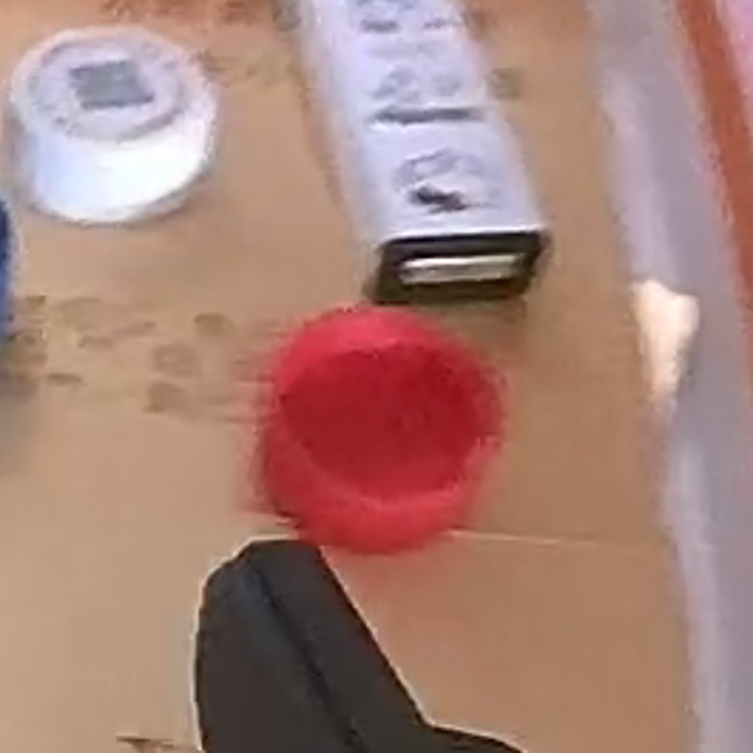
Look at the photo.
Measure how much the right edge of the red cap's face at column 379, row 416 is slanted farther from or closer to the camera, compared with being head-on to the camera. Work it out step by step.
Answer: Normal (right, down, forward): (0.06, -0.48, -0.88)
Result: farther from the camera by 4 deg
